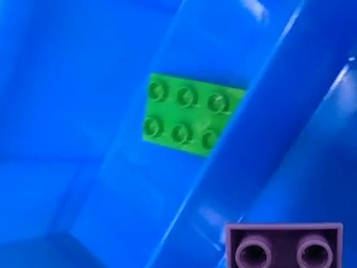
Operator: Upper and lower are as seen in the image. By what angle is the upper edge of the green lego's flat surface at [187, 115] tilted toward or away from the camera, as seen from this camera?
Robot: 4 deg away
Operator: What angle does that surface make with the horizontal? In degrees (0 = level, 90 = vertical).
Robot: 2 deg
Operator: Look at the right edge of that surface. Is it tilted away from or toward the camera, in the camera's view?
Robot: toward
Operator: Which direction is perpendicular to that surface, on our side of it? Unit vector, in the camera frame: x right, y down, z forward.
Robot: x=-0.61, y=-0.02, z=-0.80
